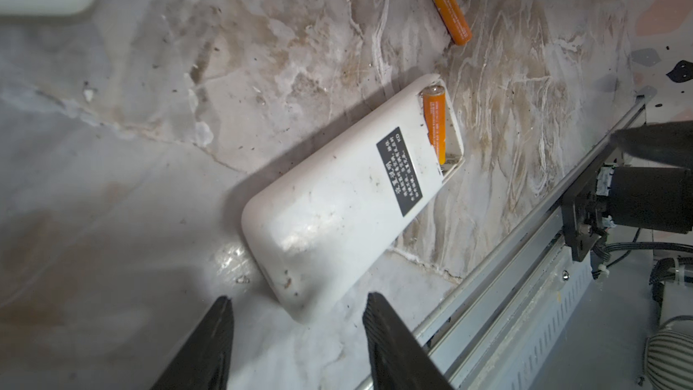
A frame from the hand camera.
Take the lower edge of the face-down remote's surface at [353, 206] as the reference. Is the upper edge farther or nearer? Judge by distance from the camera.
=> nearer
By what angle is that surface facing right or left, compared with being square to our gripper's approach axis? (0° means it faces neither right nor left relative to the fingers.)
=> right by 32°
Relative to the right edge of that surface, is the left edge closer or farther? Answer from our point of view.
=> closer
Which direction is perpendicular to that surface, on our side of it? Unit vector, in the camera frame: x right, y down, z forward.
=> [0.64, 0.10, -0.76]
